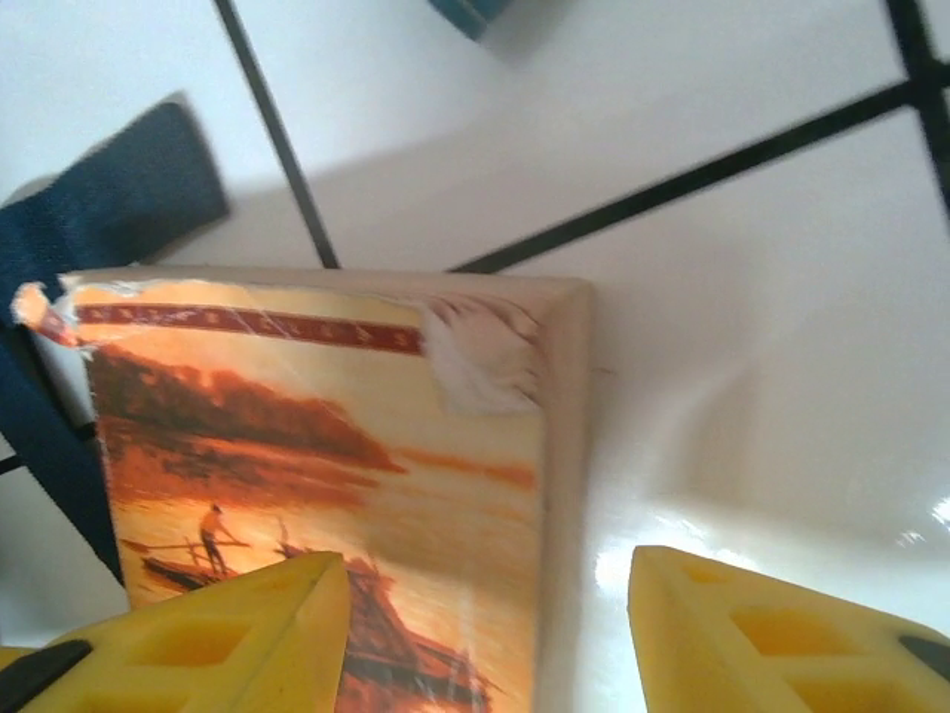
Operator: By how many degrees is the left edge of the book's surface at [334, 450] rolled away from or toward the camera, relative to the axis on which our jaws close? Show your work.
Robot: Normal (right, down, forward): (-0.40, 0.26, -0.88)
Line between the fingertips: (1.00, -0.02, -0.01)
Result: Away from the camera by 23°
